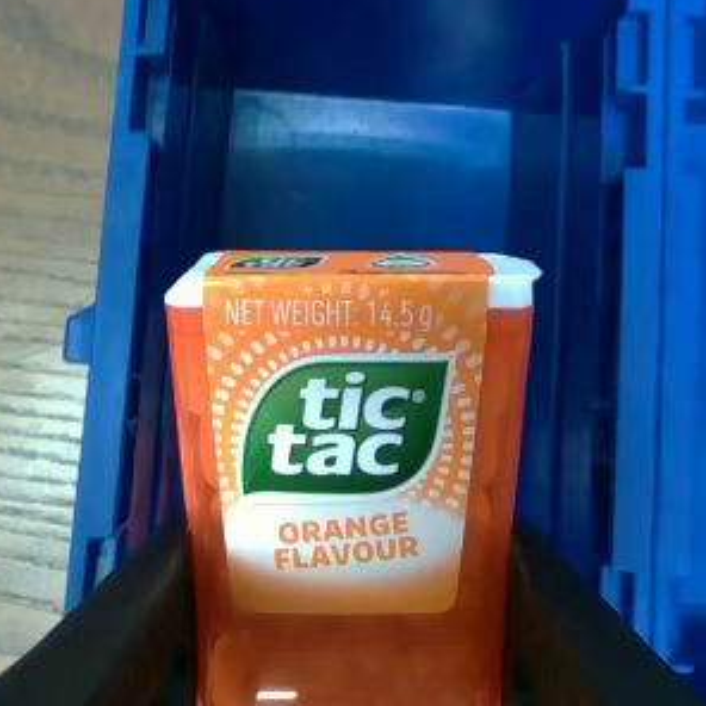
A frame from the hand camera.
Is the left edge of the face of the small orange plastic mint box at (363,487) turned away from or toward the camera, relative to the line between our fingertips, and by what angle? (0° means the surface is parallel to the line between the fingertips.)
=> Toward by 3 degrees.
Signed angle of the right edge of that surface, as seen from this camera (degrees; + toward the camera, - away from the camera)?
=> -2
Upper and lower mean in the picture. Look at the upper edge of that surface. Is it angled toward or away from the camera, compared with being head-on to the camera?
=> Toward.
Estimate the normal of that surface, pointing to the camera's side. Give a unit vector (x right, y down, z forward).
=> [0.02, 0.24, -0.97]
